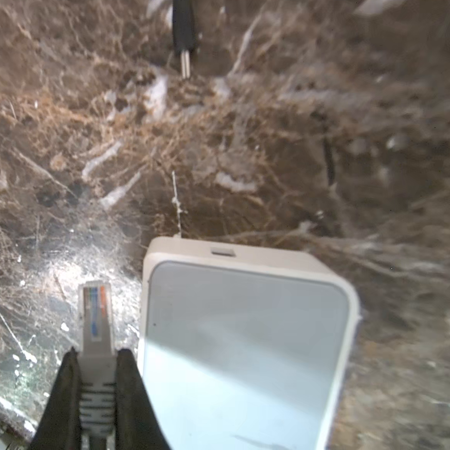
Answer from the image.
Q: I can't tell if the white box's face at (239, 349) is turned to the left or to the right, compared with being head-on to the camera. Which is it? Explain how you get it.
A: Normal (right, down, forward): [0.16, 0.23, -0.96]
Result: Right
